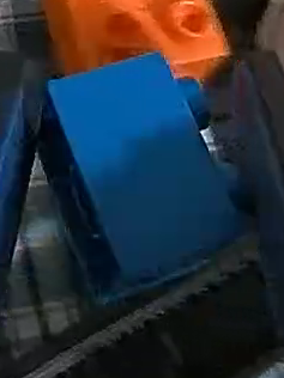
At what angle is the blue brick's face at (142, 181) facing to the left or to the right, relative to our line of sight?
3 degrees right.
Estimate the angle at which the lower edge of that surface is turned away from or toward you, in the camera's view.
14 degrees toward.
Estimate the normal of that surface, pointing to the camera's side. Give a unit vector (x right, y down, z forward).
(0.06, -0.23, -0.97)
